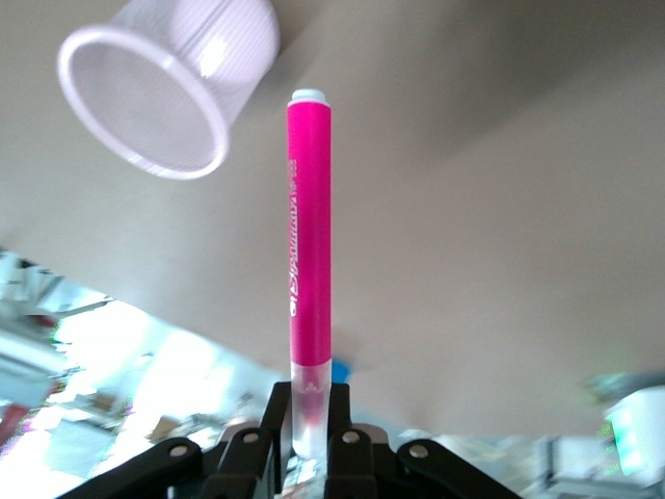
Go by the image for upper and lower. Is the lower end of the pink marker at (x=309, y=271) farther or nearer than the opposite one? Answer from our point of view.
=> farther
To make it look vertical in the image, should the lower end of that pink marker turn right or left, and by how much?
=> turn it left by 1 deg
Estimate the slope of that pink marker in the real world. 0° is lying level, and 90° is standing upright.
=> 42 deg
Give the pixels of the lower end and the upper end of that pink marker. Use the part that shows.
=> (x=311, y=460) and (x=307, y=89)
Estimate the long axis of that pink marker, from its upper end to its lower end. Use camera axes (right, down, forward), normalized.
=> [0.00, 0.98, 0.20]
